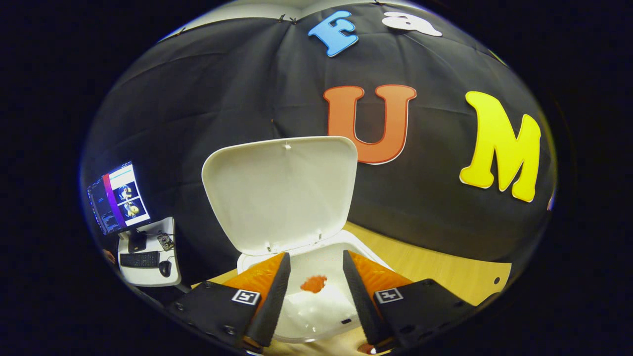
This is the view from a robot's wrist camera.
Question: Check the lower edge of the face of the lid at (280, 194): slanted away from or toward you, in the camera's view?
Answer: Away

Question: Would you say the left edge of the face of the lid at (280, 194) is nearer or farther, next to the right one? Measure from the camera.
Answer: Nearer

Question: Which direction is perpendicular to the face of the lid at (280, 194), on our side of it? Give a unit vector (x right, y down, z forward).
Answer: x=0.41, y=0.40, z=-0.82

